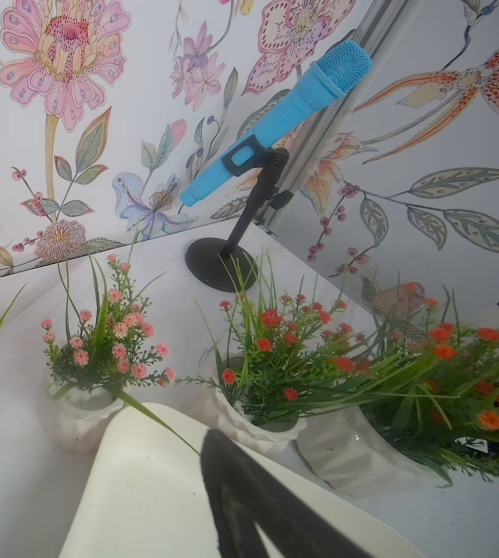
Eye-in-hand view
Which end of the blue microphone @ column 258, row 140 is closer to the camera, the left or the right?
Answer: The right end
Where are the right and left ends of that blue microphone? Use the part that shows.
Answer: column 363, row 49 and column 184, row 204
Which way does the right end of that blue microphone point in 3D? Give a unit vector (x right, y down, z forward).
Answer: x=0.79, y=-0.46, z=-0.39
